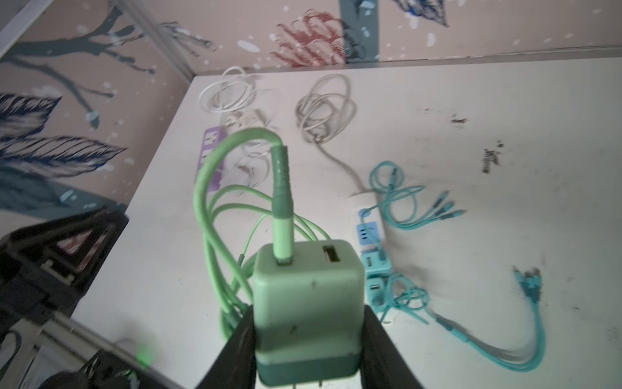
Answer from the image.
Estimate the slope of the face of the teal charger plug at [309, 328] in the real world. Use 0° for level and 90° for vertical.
39 degrees
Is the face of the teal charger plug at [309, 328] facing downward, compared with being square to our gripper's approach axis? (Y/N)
N
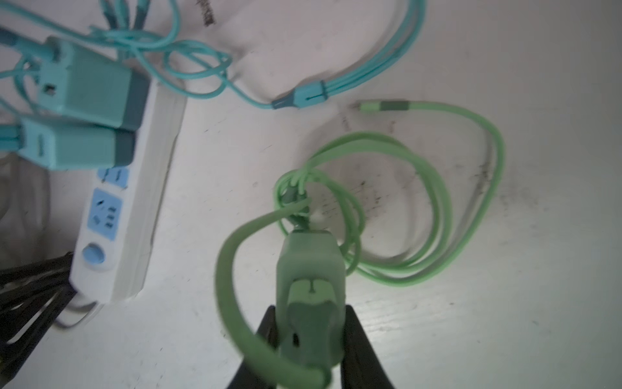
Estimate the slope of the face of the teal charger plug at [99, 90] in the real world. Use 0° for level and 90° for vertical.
86 degrees
